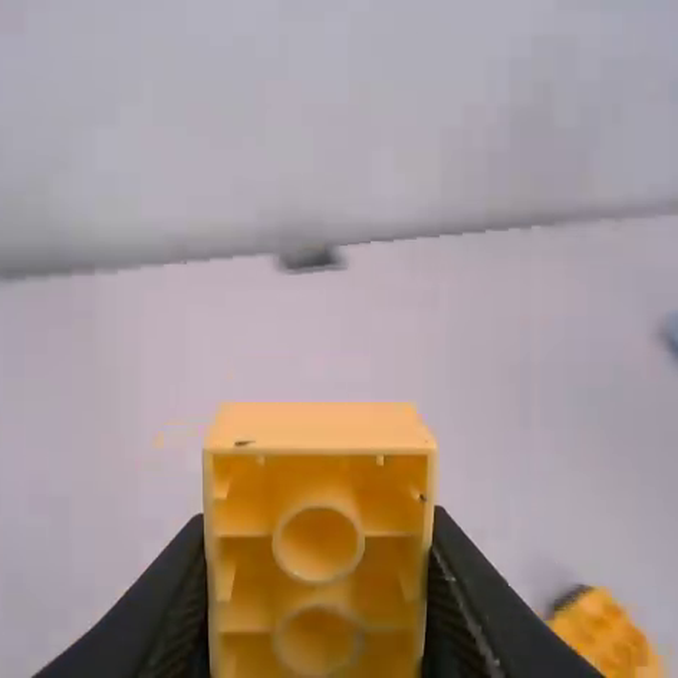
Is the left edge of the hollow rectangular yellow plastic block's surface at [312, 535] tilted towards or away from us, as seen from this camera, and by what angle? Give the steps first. Normal (right, down, forward): (0.05, 0.06, -1.00)
Result: 0°
